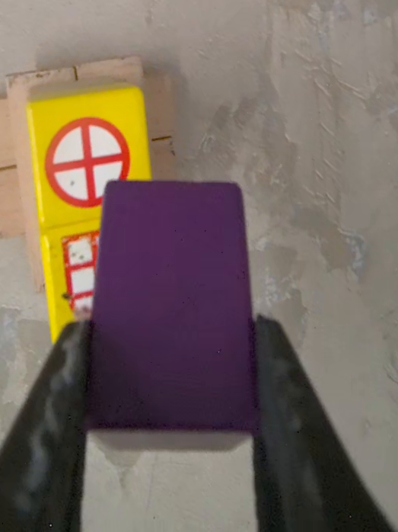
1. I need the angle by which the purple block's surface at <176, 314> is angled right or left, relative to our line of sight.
Right by 4°.
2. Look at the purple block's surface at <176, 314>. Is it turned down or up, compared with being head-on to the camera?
Up.
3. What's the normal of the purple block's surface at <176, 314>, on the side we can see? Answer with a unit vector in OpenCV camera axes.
(0.10, -0.27, -0.96)
